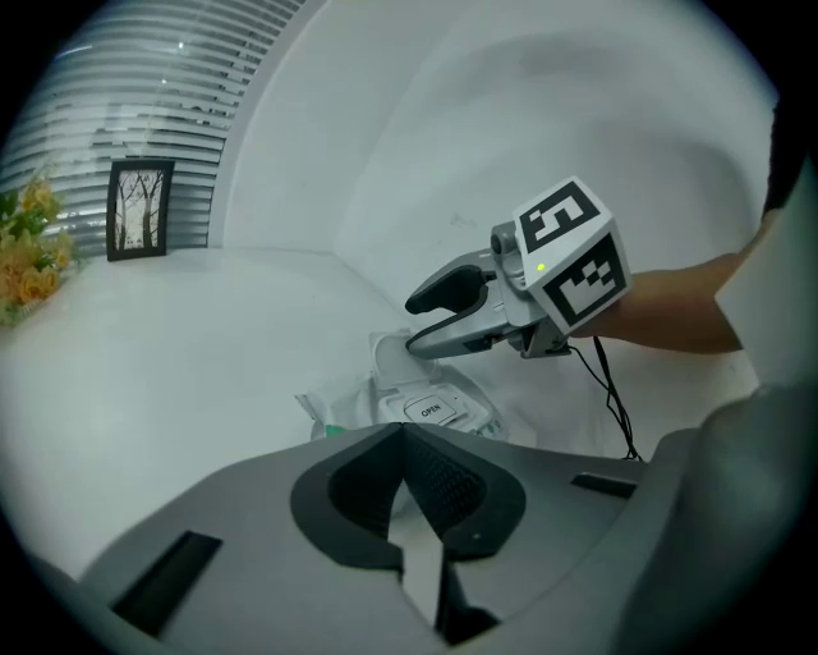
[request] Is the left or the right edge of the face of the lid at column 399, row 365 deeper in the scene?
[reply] Right
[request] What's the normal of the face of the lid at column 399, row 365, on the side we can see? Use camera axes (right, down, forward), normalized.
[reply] x=0.50, y=-0.27, z=-0.82
